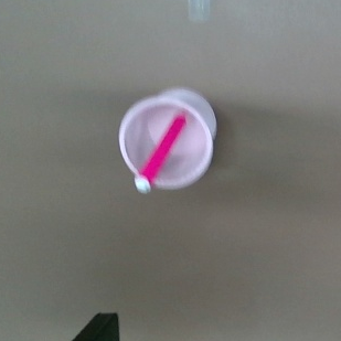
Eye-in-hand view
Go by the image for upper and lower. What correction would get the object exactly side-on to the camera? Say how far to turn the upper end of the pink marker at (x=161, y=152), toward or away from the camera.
Turn it toward the camera by 34°.
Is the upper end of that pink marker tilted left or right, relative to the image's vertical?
Right.
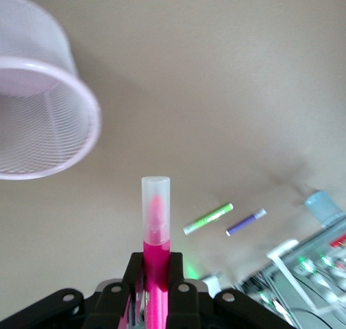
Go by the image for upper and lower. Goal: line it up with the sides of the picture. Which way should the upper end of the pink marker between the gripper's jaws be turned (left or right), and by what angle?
0°.
